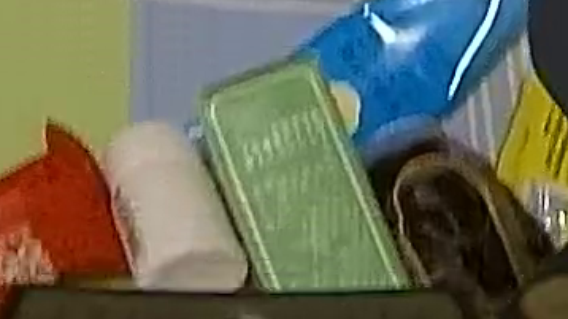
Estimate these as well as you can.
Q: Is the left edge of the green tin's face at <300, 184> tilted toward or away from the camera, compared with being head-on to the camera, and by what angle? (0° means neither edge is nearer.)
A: Toward by 2°
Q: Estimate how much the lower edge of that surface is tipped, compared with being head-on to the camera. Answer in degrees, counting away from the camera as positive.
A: -7
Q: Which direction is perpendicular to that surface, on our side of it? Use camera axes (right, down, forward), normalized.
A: (0.03, -0.14, -0.99)
